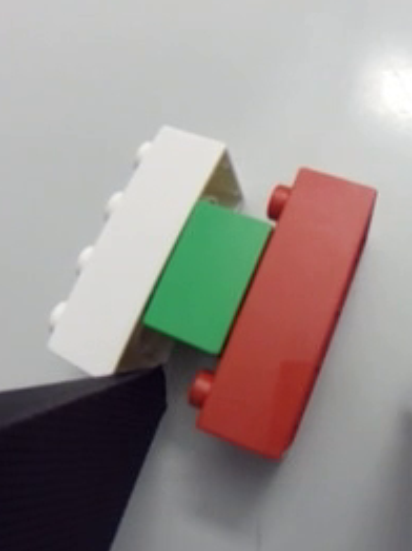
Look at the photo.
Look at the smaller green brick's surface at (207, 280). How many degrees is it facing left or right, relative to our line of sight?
left by 15°

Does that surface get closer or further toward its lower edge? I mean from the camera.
closer

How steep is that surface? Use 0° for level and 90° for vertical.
1°

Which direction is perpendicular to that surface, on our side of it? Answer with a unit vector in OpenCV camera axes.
x=-0.25, y=-0.27, z=-0.93

